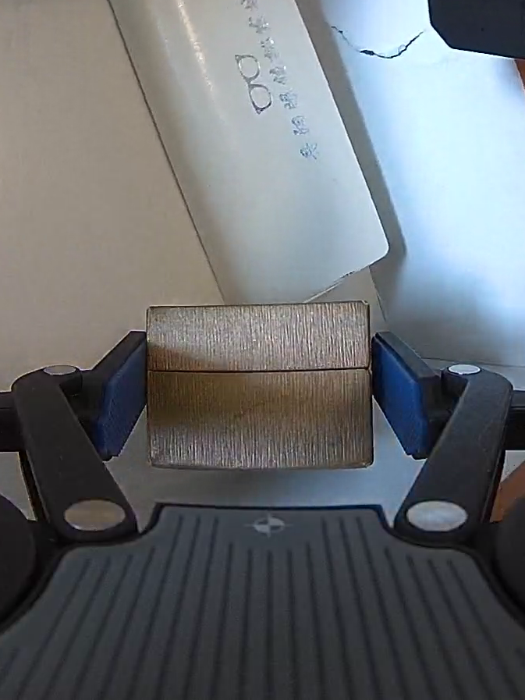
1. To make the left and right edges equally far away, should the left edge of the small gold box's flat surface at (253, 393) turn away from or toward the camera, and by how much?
turn it toward the camera by 7 degrees
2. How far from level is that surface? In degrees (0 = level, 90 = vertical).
37 degrees
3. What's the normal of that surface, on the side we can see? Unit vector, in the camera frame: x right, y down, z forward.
x=-0.11, y=-0.04, z=-0.99
